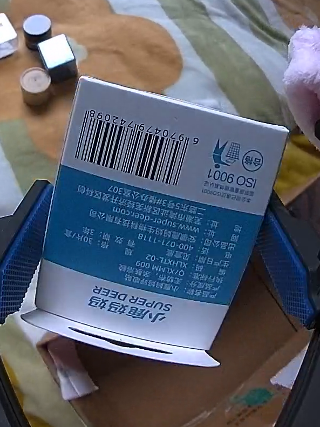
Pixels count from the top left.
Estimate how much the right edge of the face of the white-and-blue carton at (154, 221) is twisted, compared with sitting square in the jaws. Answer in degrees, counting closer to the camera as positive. 4
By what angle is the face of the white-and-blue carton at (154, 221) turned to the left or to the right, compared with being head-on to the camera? 3 deg left.
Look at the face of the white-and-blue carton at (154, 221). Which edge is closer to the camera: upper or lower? Upper.
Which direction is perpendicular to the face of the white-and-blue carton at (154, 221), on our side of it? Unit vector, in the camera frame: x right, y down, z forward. (-0.03, 0.28, -0.96)
